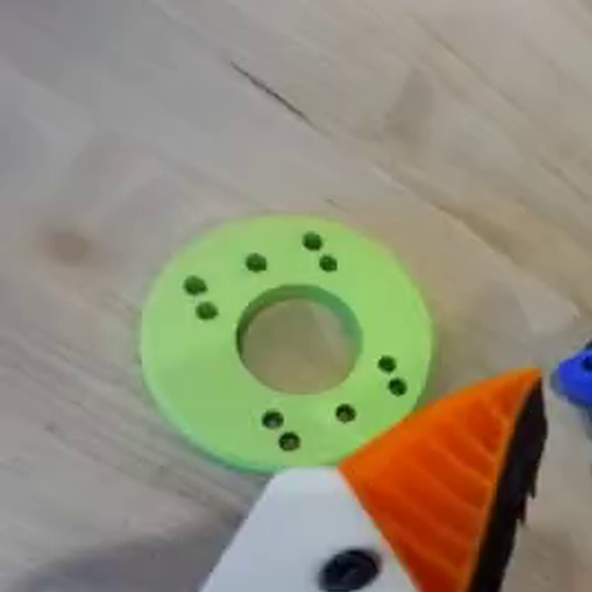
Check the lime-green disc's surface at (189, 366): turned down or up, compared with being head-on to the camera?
up
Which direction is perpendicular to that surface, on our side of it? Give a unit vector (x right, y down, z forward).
x=0.08, y=-0.25, z=-0.96
